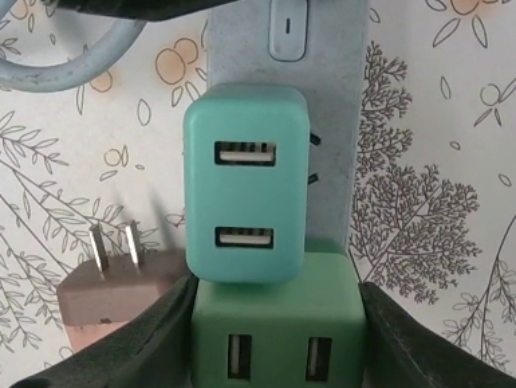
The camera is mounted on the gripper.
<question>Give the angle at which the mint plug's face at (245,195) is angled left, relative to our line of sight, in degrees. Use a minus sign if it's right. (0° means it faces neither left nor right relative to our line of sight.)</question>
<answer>4</answer>
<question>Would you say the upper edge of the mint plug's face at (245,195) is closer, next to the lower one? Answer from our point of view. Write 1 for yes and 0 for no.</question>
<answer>1</answer>
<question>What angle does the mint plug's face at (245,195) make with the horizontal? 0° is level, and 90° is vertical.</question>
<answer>3°.</answer>
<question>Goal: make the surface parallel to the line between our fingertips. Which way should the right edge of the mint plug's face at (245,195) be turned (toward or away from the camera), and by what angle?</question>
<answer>Turn it 1° toward the camera.</answer>
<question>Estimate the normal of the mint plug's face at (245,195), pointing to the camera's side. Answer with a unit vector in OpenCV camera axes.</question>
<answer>(-0.04, 0.26, -0.96)</answer>
